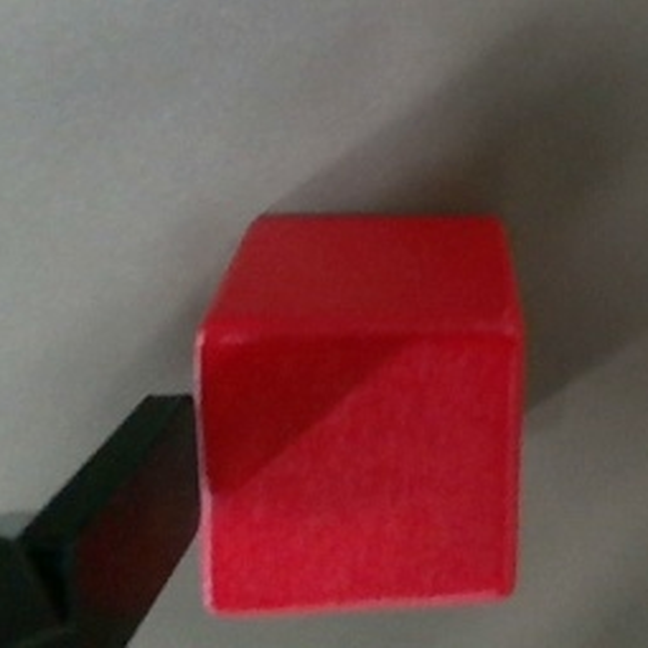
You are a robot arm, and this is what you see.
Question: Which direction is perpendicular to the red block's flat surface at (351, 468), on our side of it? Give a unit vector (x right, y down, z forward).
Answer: x=-0.07, y=0.42, z=-0.91

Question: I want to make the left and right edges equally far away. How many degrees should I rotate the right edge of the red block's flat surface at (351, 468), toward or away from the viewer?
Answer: Turn it away from the viewer by 2°

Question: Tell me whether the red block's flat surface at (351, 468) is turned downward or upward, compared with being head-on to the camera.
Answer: Downward

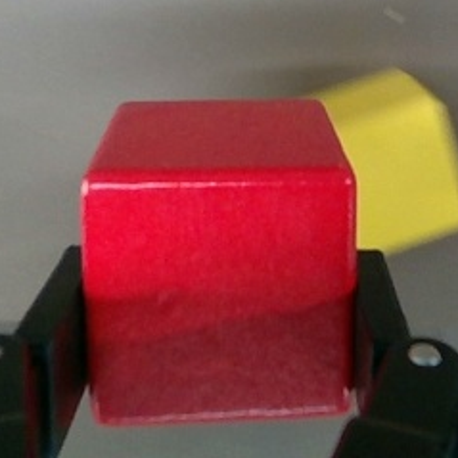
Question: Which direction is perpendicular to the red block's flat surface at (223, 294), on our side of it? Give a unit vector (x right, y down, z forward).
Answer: x=-0.05, y=0.40, z=-0.92

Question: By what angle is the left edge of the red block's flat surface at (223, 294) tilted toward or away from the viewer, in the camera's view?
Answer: Away from the viewer by 3°

